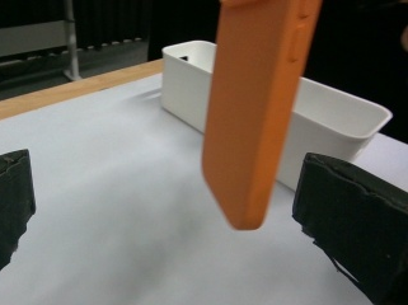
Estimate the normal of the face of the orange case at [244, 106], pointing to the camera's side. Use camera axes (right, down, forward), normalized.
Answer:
[-0.94, -0.02, -0.34]
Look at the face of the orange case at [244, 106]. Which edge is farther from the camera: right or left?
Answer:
left
